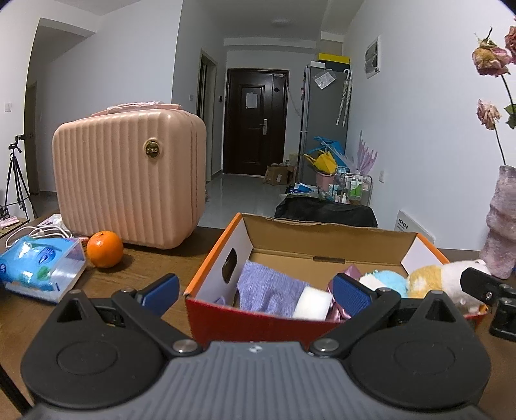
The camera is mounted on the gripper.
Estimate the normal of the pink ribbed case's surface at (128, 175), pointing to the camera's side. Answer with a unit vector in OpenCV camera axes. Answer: [-0.06, 0.32, -0.94]
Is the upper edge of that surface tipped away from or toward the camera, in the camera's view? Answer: Toward.
